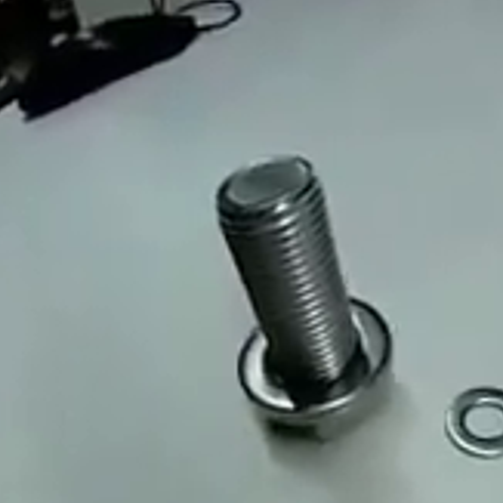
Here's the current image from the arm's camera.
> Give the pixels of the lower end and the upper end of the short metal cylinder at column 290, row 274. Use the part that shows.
column 325, row 387 and column 257, row 163
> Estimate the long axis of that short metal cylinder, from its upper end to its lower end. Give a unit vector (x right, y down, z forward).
[0.28, 0.76, 0.58]
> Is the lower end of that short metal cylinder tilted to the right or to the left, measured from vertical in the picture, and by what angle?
17 degrees right
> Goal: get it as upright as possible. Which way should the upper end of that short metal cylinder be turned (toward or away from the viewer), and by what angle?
turn it 1 degree toward the viewer
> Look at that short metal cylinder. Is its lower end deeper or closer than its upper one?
deeper
